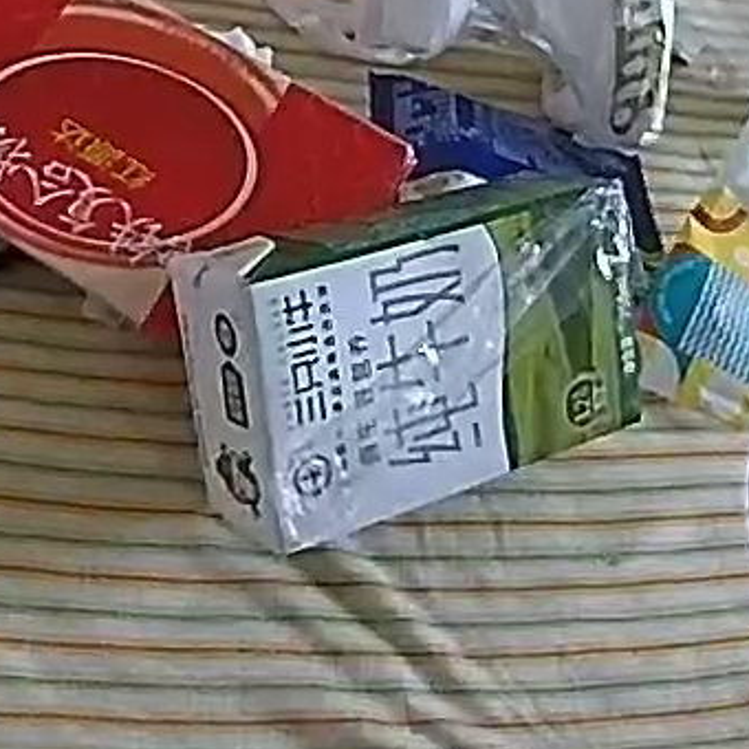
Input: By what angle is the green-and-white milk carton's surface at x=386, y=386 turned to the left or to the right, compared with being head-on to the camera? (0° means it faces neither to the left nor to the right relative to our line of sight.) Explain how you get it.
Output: Normal (right, down, forward): [0.51, 0.13, -0.85]
Result: to the right by 31°
